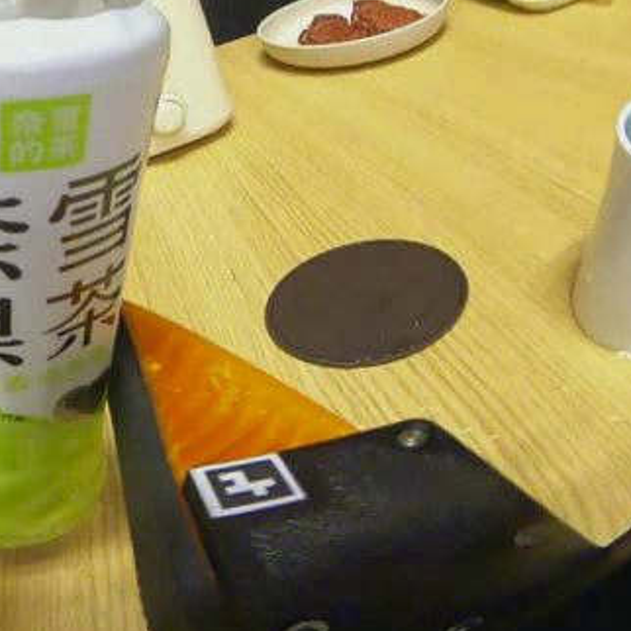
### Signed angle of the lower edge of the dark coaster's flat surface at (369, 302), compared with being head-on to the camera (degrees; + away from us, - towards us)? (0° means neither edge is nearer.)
-45

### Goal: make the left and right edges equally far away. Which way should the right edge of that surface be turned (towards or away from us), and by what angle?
turn it 6 degrees away from us

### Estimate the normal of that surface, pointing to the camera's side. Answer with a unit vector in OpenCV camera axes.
(-0.11, -0.69, -0.71)

